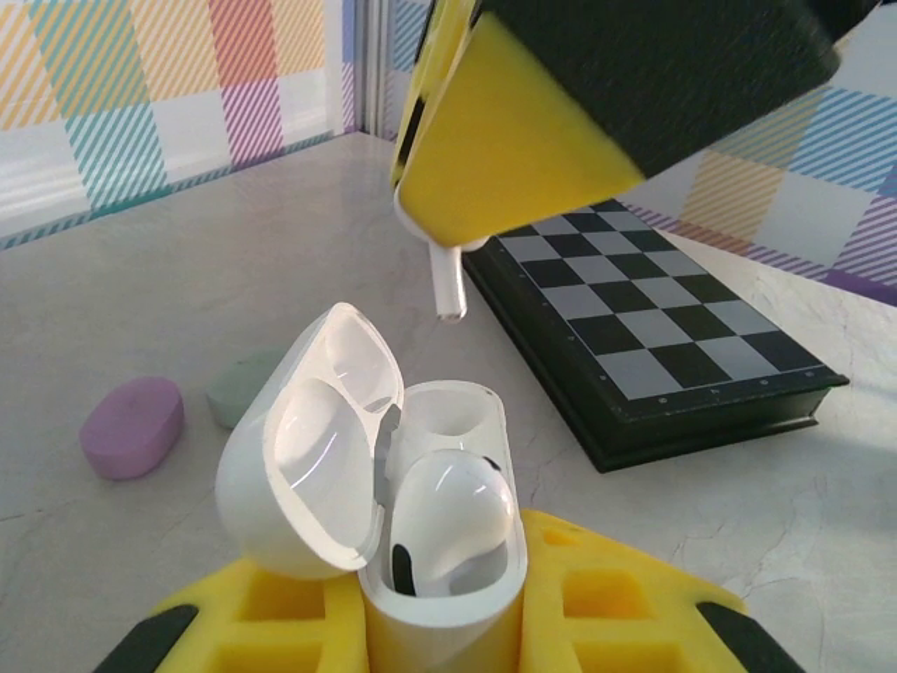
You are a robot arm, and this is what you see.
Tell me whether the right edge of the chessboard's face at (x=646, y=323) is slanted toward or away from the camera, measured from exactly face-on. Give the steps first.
Normal (right, down, forward): [0.11, -0.79, -0.61]
Result: Away from the camera
